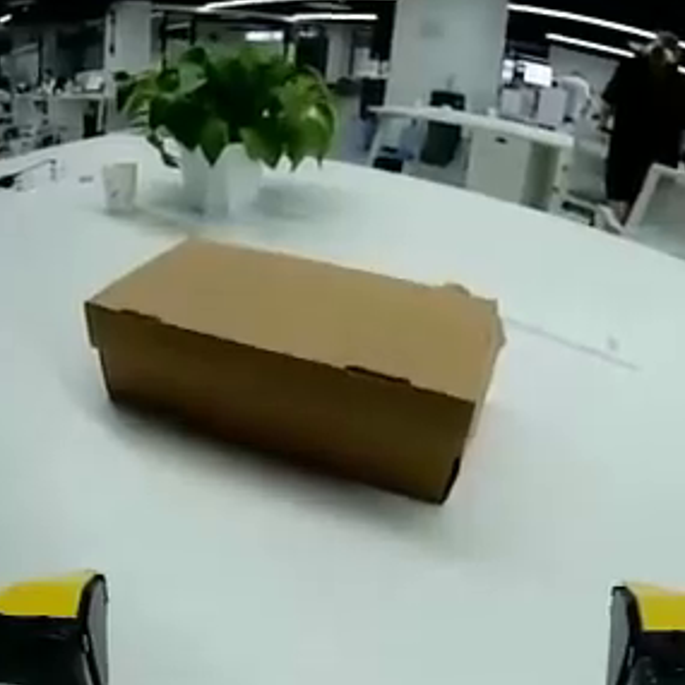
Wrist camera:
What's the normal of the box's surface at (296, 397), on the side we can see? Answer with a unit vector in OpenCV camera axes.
[-0.34, 0.49, -0.80]
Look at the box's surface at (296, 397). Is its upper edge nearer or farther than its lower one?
Nearer
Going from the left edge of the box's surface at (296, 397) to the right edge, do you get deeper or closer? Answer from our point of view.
Closer
